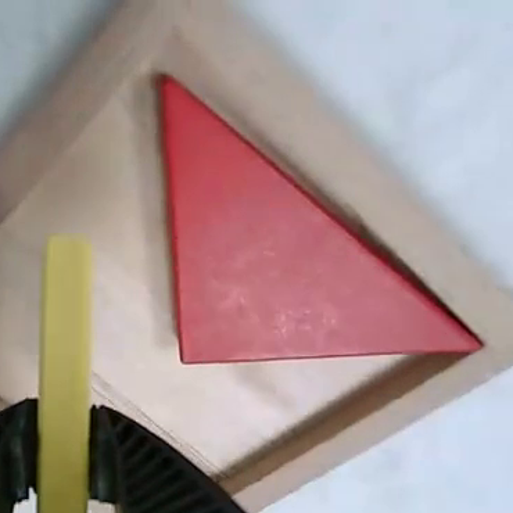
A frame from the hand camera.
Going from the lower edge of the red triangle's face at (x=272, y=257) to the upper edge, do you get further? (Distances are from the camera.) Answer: No.
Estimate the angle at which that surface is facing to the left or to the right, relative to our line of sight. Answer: 9 degrees to the right.
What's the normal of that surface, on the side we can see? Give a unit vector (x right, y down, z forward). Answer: [0.13, 0.40, -0.91]
